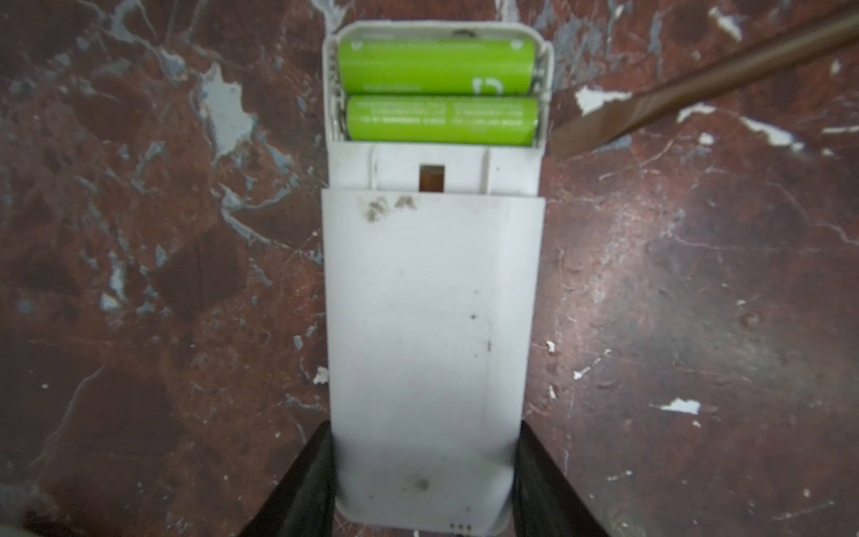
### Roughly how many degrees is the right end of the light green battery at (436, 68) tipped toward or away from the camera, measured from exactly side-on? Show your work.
Ends: right (535, 67); left (339, 70)
Axis, left to right (right, down, forward): [1.00, 0.02, -0.05]
Result: toward by 2 deg

